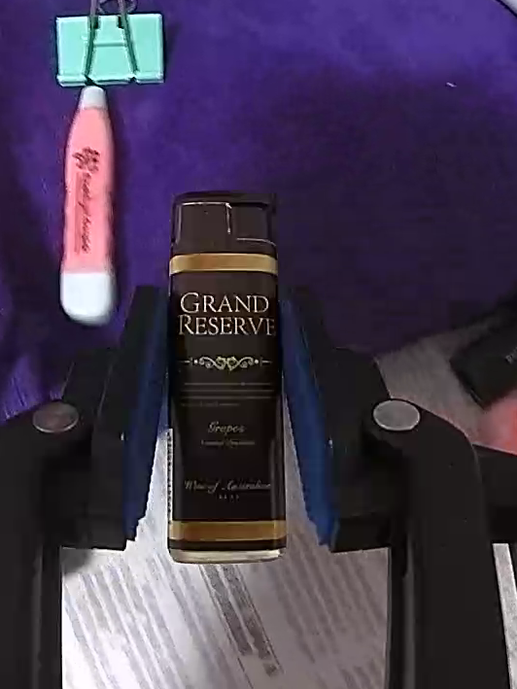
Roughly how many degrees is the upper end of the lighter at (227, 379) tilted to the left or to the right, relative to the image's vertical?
1 degree left

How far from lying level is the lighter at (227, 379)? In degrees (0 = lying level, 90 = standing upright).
8 degrees

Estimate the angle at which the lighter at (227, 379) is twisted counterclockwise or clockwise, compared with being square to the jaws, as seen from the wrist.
1 degree CCW

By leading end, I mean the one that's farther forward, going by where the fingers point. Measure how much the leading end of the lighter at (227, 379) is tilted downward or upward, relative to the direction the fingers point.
50 degrees up

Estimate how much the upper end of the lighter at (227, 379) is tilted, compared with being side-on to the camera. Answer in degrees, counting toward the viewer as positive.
-3

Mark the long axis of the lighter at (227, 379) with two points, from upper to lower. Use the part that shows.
(224, 193) and (229, 562)

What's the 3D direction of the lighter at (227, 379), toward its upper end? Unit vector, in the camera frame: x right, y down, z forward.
x=-0.03, y=-0.99, z=0.10

